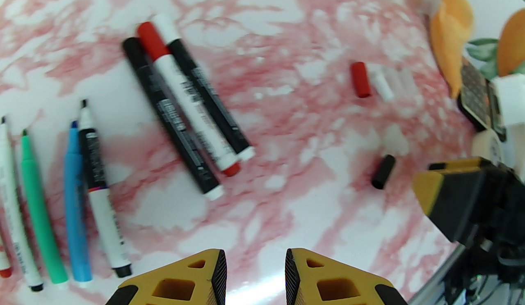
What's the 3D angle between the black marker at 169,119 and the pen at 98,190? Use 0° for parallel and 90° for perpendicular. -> 17 degrees
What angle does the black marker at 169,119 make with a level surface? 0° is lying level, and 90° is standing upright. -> 1 degree
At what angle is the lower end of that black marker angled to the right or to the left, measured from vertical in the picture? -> 30 degrees to the right
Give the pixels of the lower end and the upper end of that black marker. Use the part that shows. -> 217,198 and 127,39
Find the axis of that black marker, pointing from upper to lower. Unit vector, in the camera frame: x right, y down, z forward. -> x=0.54, y=0.84, z=0.04
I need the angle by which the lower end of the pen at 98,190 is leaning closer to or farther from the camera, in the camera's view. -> 6 degrees closer to the camera
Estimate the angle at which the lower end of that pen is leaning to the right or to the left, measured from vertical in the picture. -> 13 degrees to the right
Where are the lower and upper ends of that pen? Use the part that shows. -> 124,276 and 84,100
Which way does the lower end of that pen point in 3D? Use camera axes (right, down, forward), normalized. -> x=0.29, y=0.95, z=-0.08
